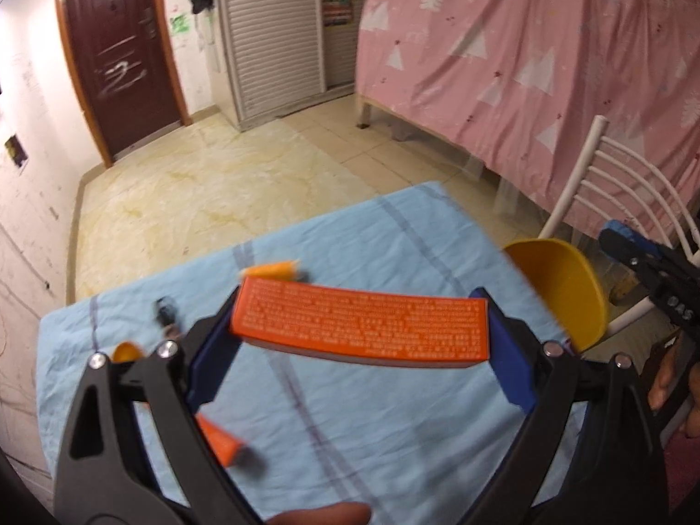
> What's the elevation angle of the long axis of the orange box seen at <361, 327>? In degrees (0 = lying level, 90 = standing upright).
2°
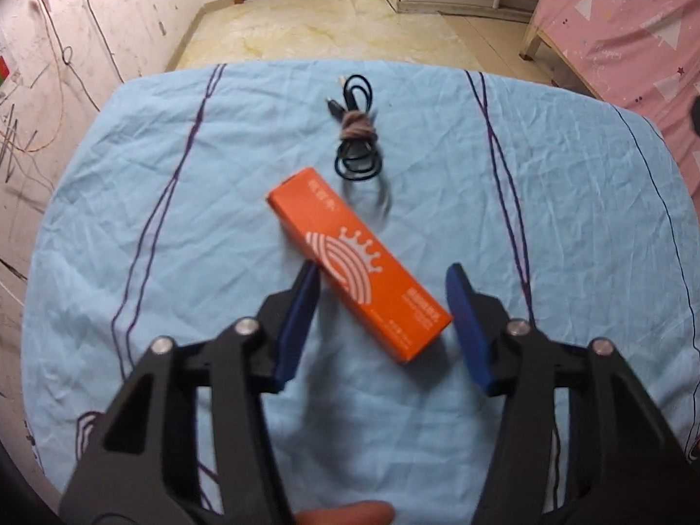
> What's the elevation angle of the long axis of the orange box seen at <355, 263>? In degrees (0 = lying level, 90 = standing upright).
1°
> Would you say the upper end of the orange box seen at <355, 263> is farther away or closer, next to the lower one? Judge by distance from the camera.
Farther away
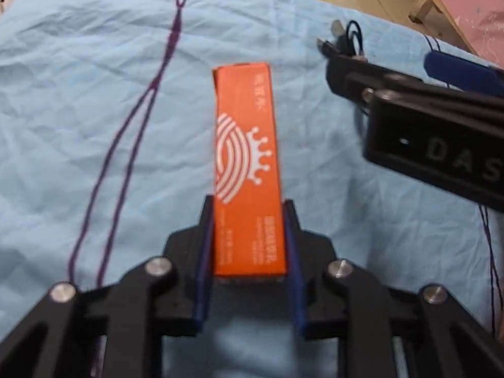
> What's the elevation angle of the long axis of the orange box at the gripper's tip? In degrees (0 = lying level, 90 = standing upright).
3°
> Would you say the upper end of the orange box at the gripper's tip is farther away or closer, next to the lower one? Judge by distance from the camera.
Farther away
